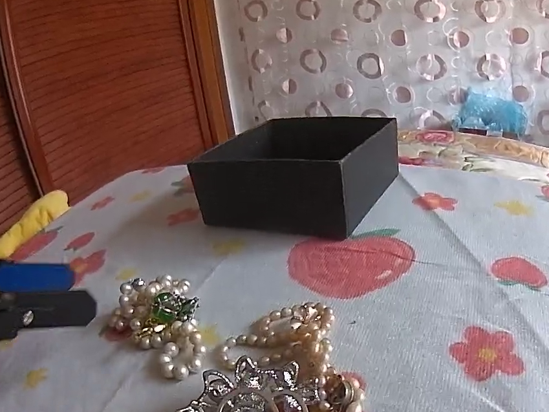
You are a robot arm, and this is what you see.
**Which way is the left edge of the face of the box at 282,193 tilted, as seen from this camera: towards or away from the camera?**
Away from the camera

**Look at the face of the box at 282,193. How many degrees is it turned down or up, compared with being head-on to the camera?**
Down by 27°

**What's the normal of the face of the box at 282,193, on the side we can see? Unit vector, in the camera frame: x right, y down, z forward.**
(-0.50, 0.43, -0.75)

